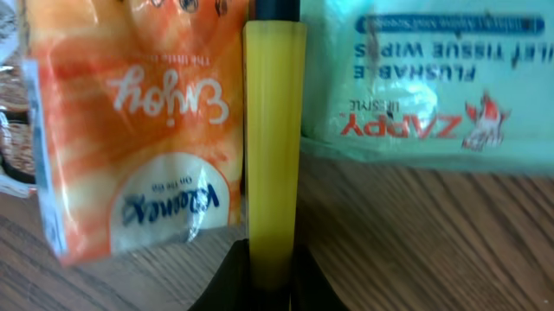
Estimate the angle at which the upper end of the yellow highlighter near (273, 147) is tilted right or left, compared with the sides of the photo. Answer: 1° right
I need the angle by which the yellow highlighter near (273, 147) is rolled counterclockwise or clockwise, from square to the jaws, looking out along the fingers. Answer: 0°
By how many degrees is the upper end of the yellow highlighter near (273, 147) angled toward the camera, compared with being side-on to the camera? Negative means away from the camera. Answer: 17
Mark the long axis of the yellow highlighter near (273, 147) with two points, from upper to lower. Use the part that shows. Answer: (275, 0) and (271, 291)
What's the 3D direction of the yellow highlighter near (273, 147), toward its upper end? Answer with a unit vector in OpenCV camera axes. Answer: [0.02, -0.96, -0.26]
